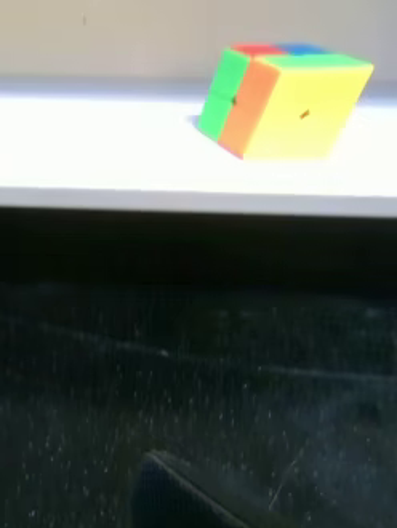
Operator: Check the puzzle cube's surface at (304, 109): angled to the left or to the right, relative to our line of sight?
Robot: To the right
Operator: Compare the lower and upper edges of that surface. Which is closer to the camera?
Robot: The upper edge
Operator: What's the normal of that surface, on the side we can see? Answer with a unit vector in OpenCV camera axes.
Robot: x=0.41, y=0.63, z=-0.66
